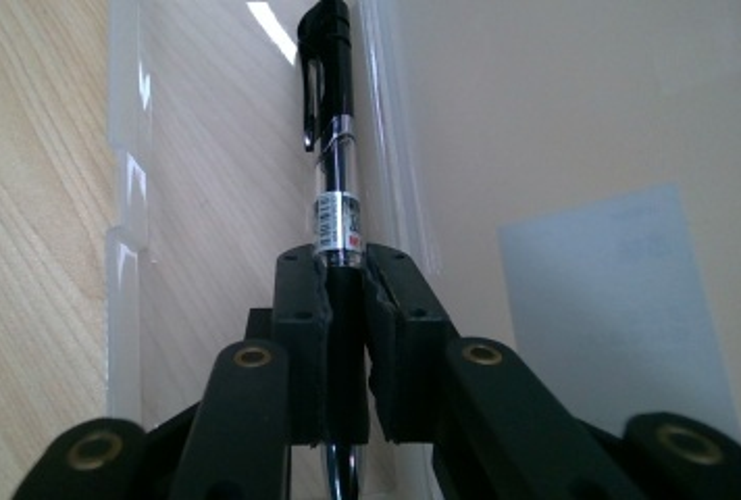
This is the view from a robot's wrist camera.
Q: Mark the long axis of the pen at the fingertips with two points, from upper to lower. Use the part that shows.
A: 320,1 and 359,498
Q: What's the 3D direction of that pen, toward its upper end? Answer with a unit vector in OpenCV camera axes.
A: x=-0.09, y=-0.97, z=0.24
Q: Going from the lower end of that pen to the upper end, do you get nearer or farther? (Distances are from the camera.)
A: farther
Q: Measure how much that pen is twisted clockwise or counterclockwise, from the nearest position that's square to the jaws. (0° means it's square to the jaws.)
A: counterclockwise by 4 deg
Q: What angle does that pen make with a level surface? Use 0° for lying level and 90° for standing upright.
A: 3 deg
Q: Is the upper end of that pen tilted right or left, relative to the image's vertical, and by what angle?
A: left by 4 deg
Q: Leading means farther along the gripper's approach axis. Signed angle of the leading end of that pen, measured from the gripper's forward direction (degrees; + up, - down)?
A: 57
